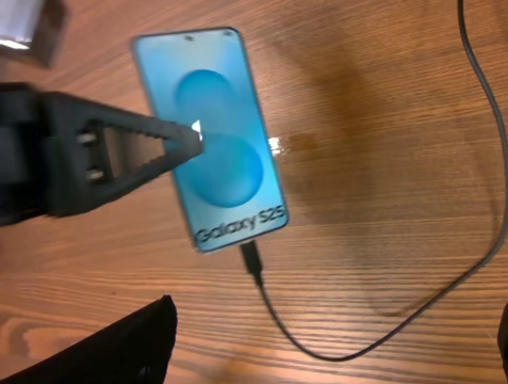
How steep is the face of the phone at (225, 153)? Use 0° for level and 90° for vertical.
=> 36 degrees
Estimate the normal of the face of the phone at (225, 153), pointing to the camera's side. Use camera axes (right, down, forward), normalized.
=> [0.00, 0.05, -1.00]
